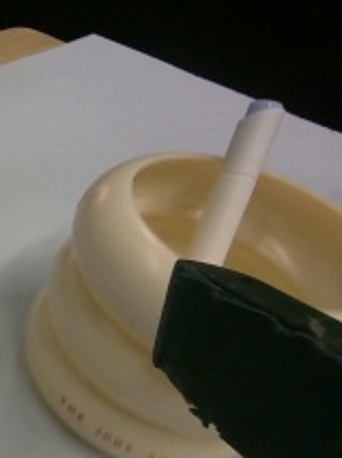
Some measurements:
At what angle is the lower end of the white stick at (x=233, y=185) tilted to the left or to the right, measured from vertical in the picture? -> Left by 21 degrees.
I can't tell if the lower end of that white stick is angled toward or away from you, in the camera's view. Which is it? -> Toward.
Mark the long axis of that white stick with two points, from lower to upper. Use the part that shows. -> (x=204, y=262) and (x=266, y=101)
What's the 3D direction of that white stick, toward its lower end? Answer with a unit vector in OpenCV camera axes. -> [-0.29, 0.95, -0.14]
